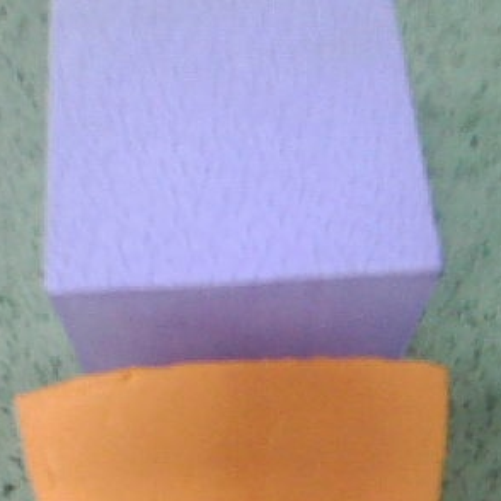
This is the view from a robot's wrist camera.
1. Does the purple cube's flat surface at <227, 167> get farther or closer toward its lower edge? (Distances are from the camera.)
Closer.
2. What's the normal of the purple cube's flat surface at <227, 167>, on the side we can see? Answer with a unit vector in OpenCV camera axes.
x=-0.01, y=-0.53, z=-0.85
